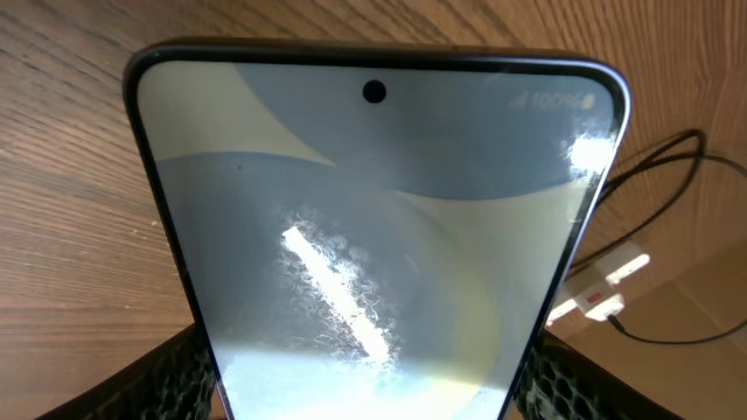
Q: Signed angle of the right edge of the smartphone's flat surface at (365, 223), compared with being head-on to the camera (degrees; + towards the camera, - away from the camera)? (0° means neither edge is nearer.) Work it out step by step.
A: Normal (right, down, forward): [-0.04, 0.49, -0.87]
Result: 4
